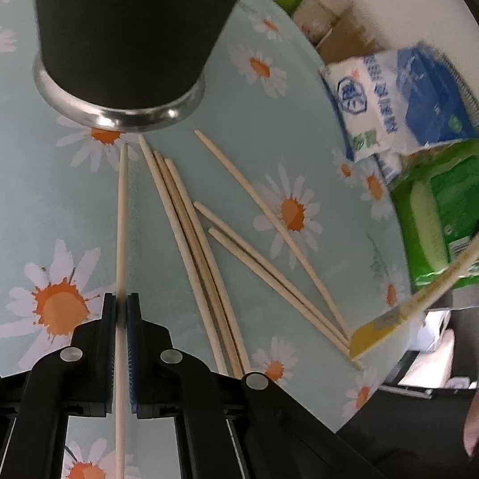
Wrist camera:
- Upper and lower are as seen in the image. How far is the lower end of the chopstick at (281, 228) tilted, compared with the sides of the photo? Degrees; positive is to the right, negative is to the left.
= 37
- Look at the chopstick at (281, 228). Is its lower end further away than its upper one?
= Yes.
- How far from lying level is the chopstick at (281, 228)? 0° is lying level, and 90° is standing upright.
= 0°.
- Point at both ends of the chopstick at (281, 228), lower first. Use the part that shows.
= (349, 337) and (195, 130)
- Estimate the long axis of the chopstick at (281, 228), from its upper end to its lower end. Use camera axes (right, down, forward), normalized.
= x=0.63, y=0.75, z=0.22
